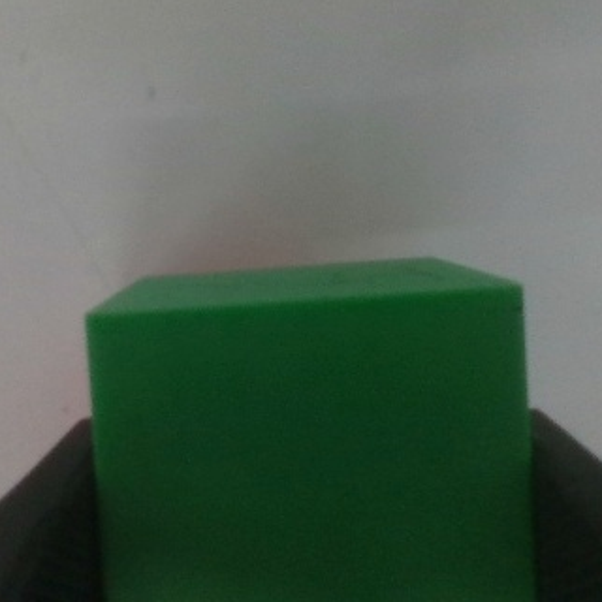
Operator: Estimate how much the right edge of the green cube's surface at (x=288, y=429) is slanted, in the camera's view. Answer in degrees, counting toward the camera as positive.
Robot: -5
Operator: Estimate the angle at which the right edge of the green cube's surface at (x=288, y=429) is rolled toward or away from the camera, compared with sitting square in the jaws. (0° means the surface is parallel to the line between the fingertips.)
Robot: Away by 5°.
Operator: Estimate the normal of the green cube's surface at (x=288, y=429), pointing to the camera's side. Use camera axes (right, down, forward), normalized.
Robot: x=0.10, y=0.01, z=-1.00
